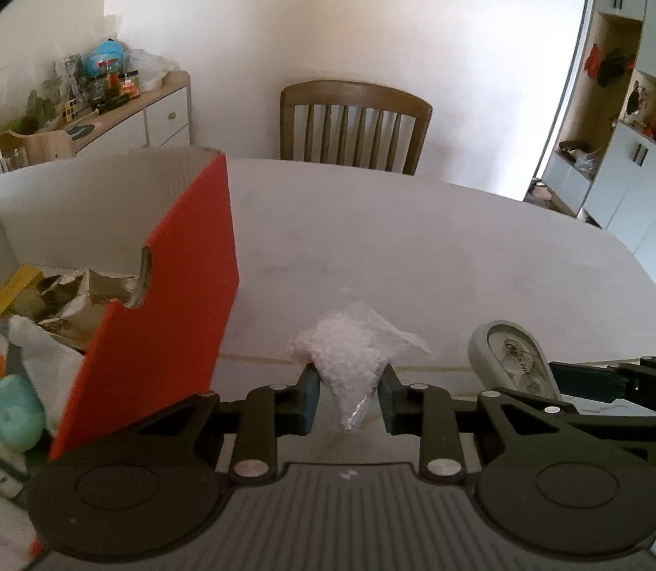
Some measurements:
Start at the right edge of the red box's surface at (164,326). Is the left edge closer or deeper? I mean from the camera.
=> Closer
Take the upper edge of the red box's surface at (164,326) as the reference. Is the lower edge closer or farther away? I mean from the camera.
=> Farther away
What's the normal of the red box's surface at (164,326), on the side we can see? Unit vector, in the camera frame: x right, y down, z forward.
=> [1.00, 0.08, 0.01]
